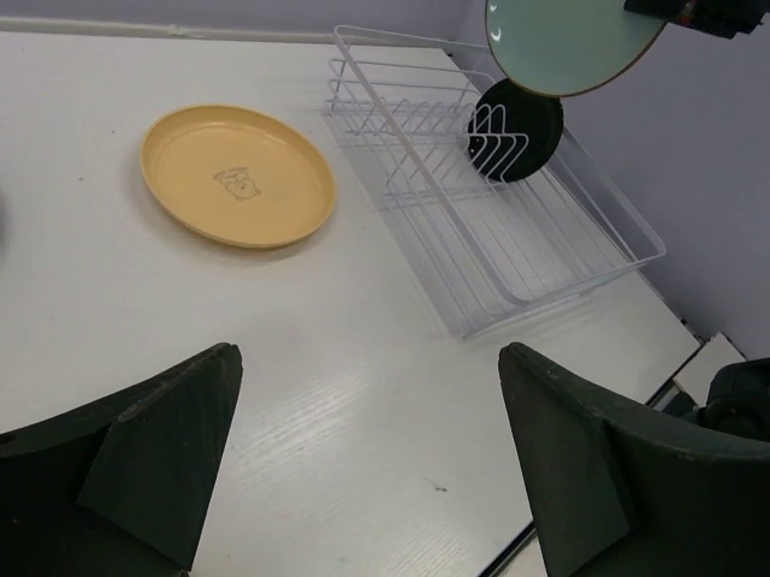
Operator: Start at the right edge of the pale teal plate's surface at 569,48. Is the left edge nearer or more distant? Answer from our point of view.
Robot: More distant.
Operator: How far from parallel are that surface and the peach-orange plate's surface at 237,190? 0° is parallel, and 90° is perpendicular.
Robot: 80 degrees.
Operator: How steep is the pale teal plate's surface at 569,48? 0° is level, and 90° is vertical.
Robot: 80 degrees.
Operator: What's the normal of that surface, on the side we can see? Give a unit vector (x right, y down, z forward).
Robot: [-0.70, 0.12, -0.70]
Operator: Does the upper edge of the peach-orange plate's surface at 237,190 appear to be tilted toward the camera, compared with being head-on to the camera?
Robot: No.
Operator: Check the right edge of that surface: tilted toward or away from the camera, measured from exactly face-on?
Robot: Away.
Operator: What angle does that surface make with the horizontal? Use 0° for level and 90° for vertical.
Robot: 0 degrees.
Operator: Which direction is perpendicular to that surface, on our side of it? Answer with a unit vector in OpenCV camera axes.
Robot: [0.41, -0.53, -0.74]
